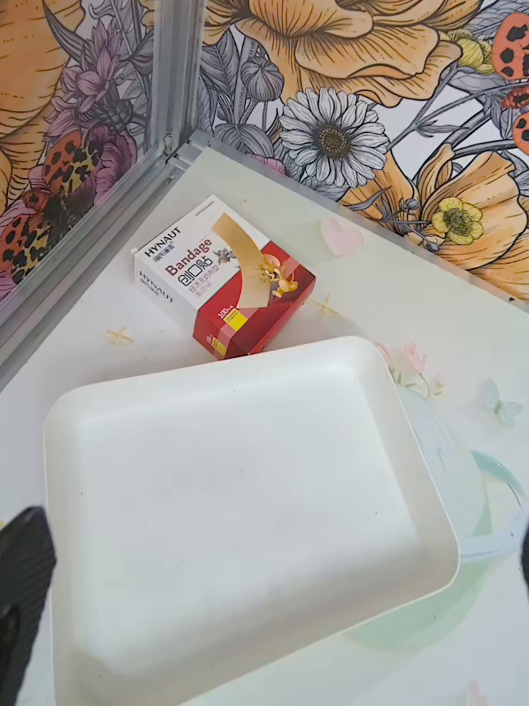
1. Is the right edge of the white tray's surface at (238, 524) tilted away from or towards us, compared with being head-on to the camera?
away
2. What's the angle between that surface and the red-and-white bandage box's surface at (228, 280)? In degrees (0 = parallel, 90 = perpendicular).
0 degrees
